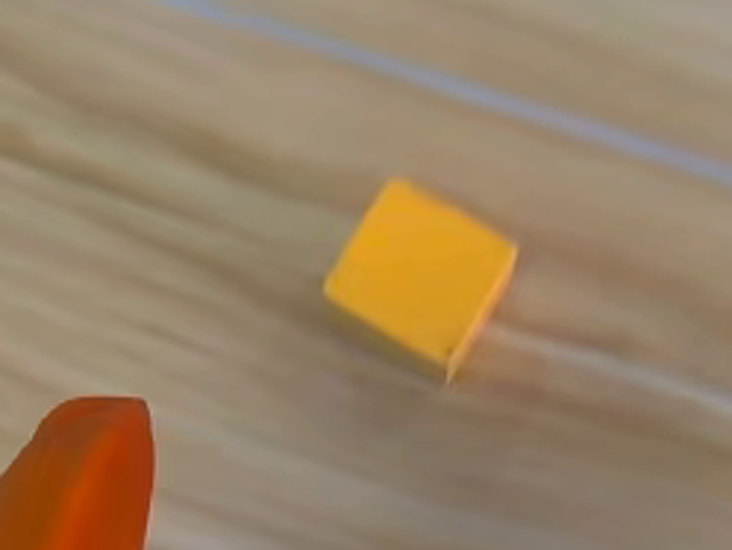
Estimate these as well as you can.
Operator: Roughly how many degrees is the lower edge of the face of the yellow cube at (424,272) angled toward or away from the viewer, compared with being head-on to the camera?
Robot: 14° toward
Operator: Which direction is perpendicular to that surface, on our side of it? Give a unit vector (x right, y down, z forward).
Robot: (-0.03, -0.25, -0.97)
